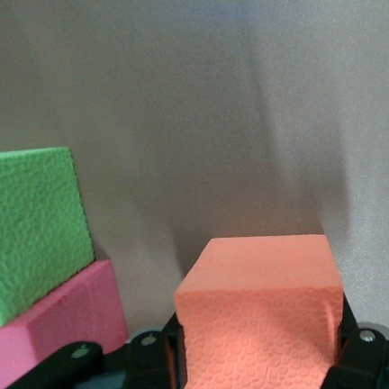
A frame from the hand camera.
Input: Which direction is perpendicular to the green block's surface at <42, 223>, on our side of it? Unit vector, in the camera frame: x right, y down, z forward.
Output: x=0.95, y=-0.14, z=-0.27
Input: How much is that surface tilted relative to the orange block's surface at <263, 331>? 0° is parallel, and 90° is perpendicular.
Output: 90°.
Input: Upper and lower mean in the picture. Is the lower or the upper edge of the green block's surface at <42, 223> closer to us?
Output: The lower edge.
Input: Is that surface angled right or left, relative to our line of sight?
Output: Right.
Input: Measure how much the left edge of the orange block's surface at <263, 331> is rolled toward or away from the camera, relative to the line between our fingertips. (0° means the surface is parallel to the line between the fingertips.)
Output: 0°.
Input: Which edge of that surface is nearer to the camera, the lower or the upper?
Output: The upper edge.
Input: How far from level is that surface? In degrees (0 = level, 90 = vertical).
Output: 4°.
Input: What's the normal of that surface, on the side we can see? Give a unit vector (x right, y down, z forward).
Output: x=-0.25, y=0.13, z=-0.96
